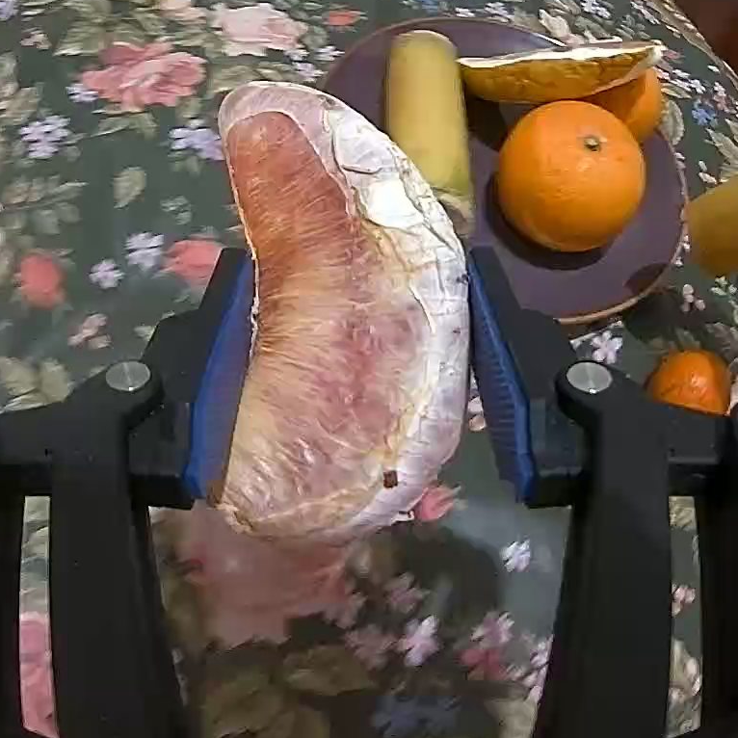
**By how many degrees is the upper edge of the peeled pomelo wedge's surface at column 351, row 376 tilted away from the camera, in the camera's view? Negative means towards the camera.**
12

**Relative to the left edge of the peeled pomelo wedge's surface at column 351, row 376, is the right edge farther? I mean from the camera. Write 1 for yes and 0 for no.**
0

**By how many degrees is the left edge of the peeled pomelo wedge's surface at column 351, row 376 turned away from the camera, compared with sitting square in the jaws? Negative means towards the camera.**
16

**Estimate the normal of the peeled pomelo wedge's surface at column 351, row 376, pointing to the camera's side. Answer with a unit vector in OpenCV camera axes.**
x=-0.25, y=-0.21, z=-0.94

